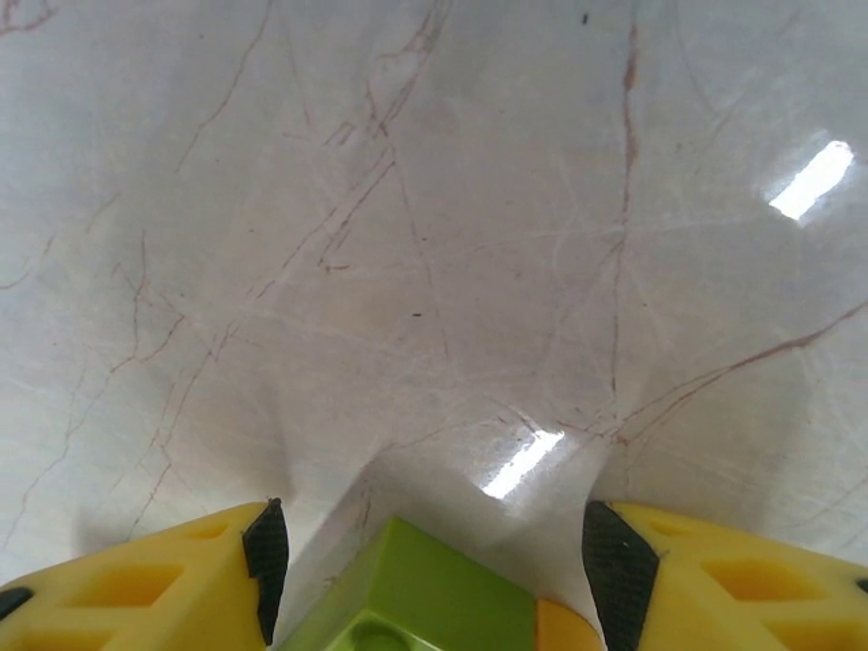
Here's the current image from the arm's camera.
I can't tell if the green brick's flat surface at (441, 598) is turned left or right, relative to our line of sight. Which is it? Right.
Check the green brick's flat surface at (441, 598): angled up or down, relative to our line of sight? Up.
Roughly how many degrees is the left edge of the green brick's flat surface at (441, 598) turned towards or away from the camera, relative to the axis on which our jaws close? 30° towards.
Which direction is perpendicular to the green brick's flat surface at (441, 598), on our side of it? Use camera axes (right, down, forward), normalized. [0.50, -0.73, -0.46]
